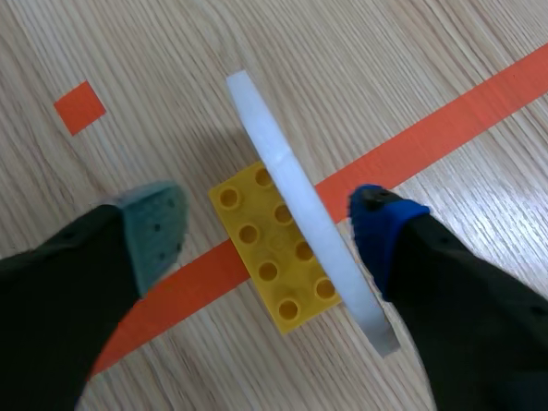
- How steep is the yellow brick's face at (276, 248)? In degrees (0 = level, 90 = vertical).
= 5 degrees
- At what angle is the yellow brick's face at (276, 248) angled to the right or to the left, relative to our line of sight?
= 8 degrees left
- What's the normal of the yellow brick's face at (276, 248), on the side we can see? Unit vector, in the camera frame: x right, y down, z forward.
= (-0.15, -0.06, -0.99)
